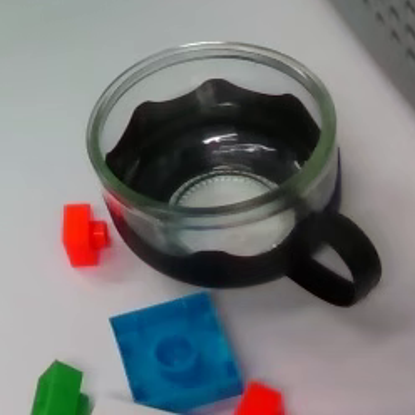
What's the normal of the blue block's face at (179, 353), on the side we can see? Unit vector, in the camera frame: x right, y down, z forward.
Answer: (-0.15, -0.61, -0.78)
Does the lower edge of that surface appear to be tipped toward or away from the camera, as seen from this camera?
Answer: toward
